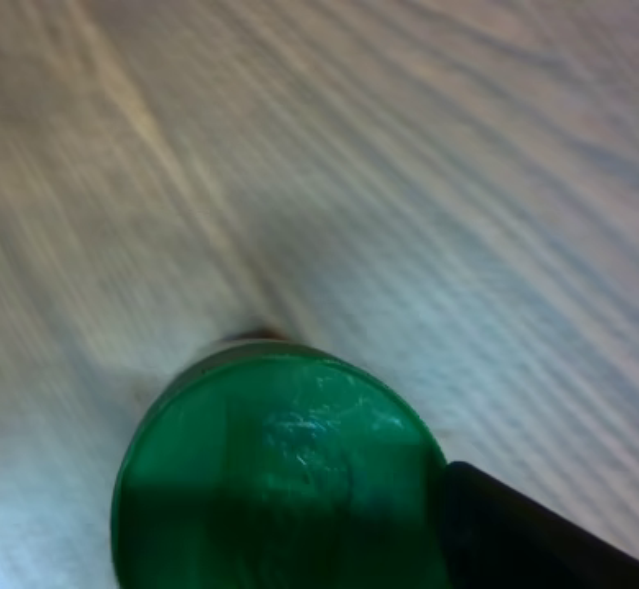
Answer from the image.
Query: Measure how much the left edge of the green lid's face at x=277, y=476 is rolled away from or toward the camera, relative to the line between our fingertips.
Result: Away by 1°
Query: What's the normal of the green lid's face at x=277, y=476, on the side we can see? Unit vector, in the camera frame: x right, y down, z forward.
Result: [0.18, -0.05, -0.98]
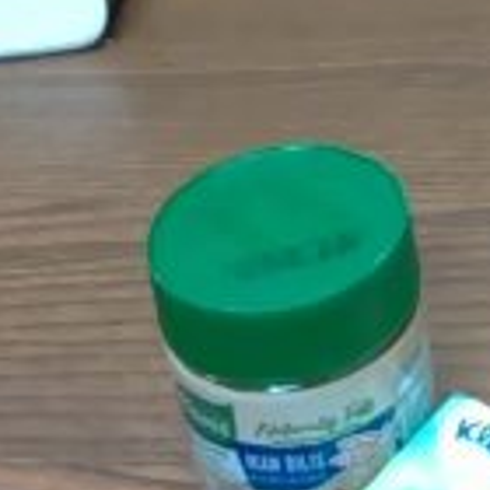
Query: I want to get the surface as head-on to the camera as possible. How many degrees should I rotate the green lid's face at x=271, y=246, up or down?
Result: Turn it down by 50°
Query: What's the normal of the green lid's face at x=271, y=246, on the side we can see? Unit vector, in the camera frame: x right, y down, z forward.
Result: [-0.17, -0.76, -0.63]
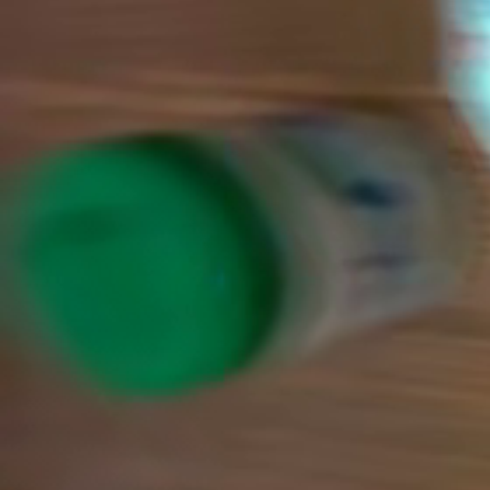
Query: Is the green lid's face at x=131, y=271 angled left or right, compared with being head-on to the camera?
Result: Left
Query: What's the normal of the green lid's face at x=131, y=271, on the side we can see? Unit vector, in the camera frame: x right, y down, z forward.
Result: [-0.71, 0.18, -0.68]
